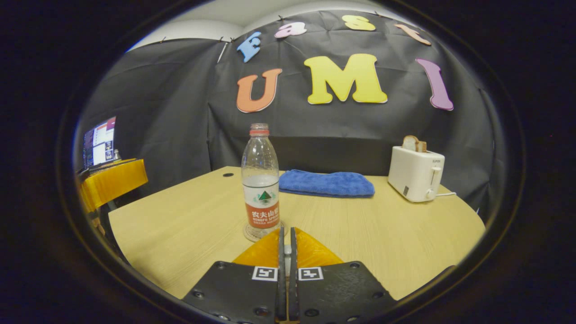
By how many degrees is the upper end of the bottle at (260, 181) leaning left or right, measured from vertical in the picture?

left by 3°

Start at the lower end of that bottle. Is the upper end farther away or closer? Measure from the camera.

closer

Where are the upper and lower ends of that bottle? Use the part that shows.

(258, 123) and (265, 239)

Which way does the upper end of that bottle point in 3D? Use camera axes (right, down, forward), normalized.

[-0.01, -1.00, -0.08]

